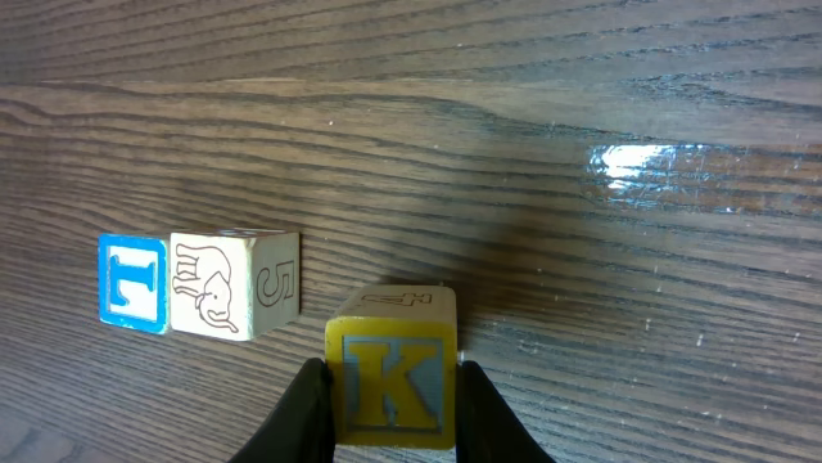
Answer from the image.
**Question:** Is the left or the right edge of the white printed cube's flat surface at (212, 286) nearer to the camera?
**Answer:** The right edge.

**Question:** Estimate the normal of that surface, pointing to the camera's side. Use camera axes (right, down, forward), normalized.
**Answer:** (-0.27, 0.05, -0.96)

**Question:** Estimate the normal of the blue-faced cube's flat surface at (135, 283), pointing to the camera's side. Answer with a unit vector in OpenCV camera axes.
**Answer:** (-0.30, 0.07, -0.95)

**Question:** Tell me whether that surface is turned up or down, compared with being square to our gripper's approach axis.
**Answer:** Up.

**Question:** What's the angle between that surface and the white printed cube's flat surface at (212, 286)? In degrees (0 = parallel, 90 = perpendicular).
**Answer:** 2 deg.

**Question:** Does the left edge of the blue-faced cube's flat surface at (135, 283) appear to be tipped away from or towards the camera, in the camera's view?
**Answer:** Away.

